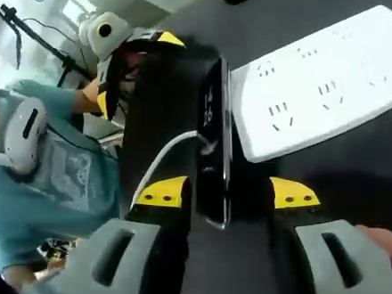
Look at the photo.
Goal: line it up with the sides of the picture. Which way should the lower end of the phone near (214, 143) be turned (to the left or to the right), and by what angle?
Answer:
turn it to the right by 2°
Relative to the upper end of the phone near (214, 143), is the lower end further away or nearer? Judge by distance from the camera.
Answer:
nearer
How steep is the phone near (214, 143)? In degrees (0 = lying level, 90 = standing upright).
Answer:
4°
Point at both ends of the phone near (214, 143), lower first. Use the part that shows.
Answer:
(212, 228) and (218, 57)
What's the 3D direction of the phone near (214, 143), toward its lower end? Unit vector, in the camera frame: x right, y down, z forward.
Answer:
x=-0.07, y=0.98, z=-0.19
